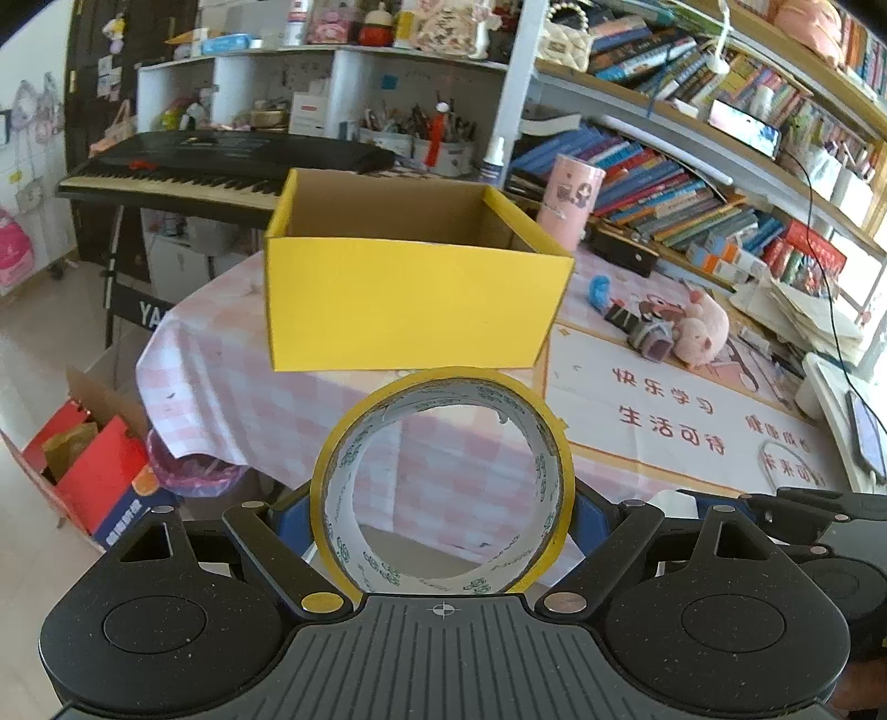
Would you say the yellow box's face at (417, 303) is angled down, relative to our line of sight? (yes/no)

yes

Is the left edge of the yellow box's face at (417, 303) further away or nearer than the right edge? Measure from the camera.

nearer

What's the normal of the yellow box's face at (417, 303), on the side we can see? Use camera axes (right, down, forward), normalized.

[0.23, 0.64, -0.73]

